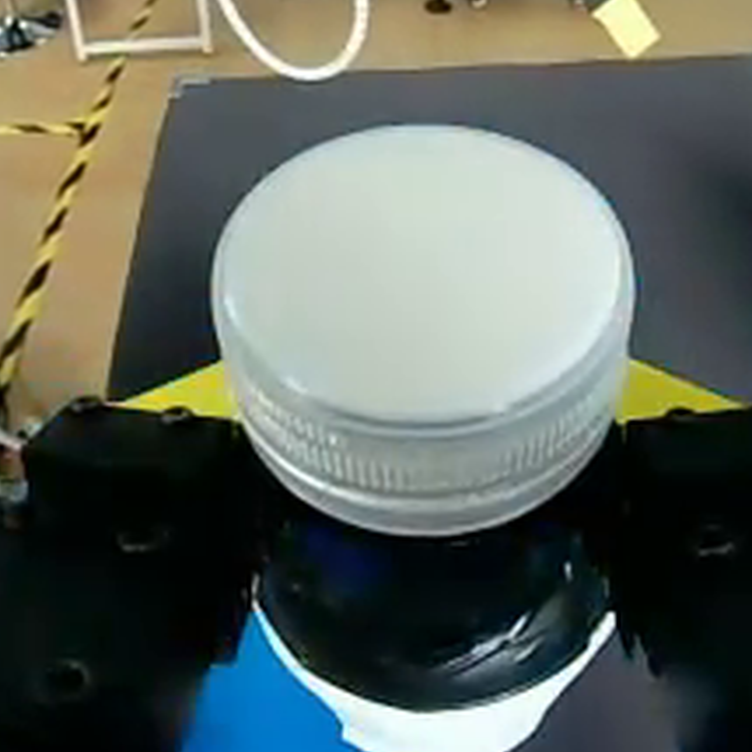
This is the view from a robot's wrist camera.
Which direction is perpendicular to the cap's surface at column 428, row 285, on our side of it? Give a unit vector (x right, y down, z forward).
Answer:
[-0.06, -0.43, -0.90]
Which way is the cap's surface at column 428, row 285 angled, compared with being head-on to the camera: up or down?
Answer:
Up
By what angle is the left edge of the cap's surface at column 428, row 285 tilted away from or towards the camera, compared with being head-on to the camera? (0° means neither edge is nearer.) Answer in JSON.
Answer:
{"direction": "none", "degrees": 0}
